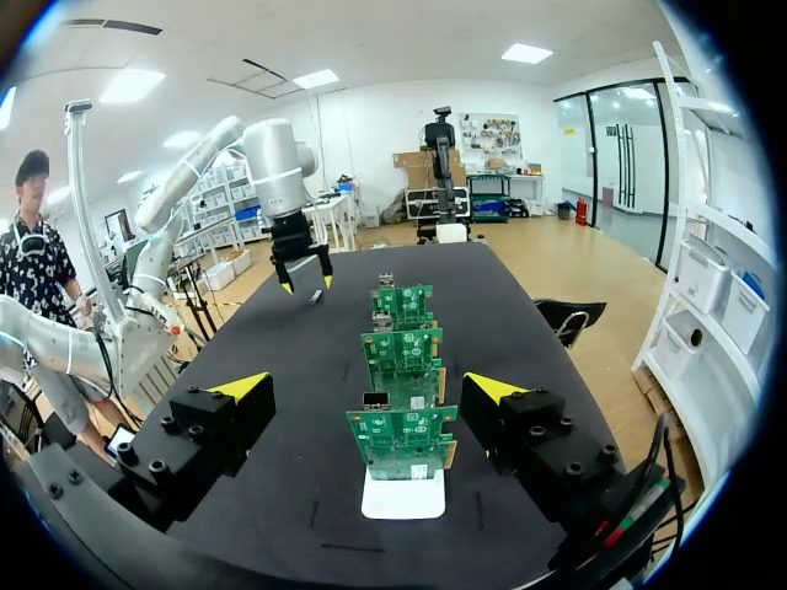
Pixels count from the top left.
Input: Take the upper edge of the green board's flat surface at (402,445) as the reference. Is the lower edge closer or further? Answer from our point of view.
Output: Further
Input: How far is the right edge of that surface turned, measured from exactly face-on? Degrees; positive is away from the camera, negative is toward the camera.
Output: 0
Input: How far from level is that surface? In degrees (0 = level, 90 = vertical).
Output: 89°
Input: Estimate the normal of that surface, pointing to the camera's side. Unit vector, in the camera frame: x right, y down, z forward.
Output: (-0.02, 0.47, -0.88)
